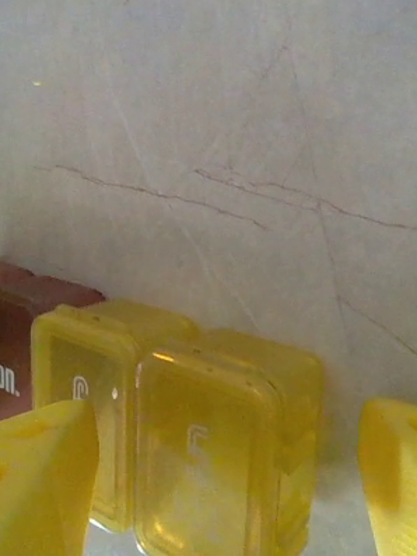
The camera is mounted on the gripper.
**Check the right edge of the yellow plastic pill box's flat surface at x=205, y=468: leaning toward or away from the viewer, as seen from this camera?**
Toward the viewer

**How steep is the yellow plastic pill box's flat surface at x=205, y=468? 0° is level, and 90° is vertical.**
4°

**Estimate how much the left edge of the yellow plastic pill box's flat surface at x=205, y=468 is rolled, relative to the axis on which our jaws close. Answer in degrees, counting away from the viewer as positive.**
32

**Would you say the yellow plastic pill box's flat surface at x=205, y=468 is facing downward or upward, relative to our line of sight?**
Downward

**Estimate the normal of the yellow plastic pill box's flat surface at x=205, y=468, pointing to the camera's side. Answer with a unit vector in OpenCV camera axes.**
(-0.55, 0.17, -0.82)

